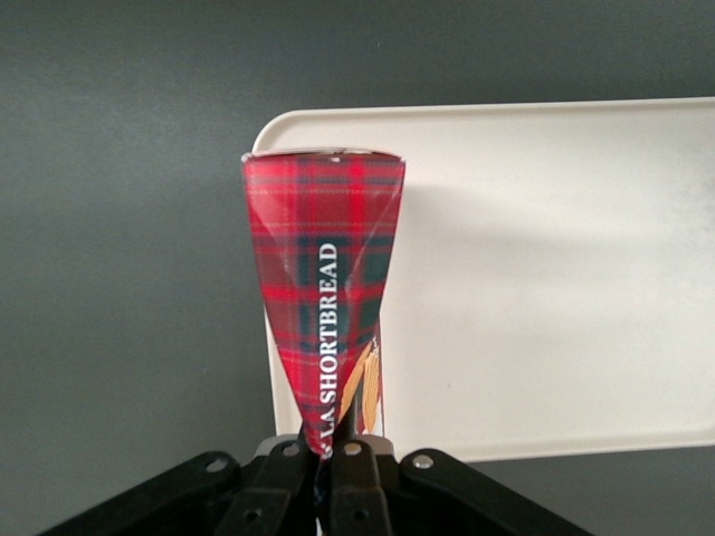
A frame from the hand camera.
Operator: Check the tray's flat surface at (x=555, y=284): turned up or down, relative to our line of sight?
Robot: Down
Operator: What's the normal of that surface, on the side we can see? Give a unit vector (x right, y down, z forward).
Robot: [0.05, 0.19, -0.98]
